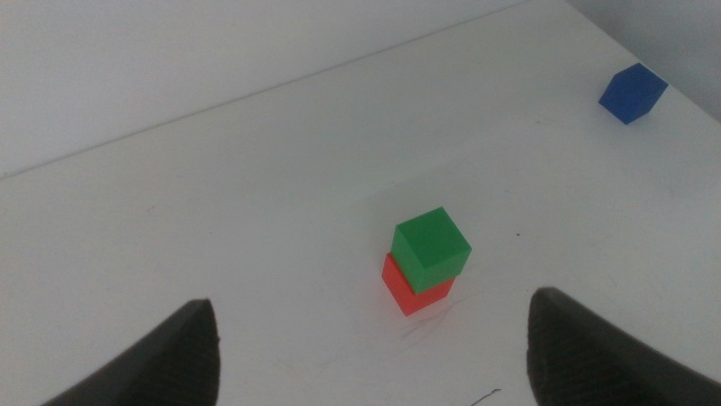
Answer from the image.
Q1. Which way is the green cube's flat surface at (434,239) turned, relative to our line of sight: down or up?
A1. up

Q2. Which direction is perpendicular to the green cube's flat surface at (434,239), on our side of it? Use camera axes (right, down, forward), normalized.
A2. (0.05, -0.46, -0.89)

